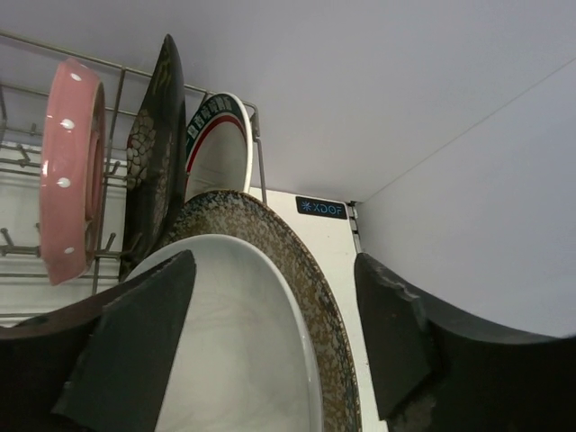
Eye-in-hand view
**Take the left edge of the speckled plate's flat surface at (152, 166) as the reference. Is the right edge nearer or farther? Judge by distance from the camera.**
nearer

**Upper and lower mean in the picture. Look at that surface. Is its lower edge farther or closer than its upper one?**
closer

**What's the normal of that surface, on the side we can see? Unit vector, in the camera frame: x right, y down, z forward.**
[-0.82, -0.10, -0.56]

